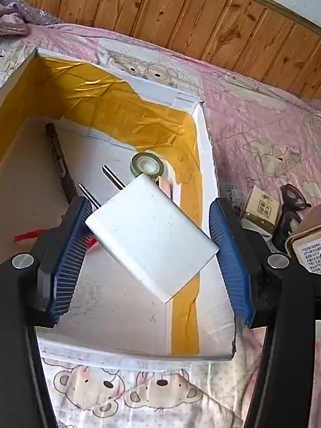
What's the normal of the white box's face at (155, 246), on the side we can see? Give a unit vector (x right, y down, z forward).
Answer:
x=0.07, y=-0.21, z=-0.97
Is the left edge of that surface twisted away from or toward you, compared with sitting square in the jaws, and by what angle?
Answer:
Toward by 2°
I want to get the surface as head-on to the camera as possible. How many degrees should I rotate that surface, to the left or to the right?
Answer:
Turn it left by 3°
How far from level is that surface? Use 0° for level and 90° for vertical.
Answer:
26°
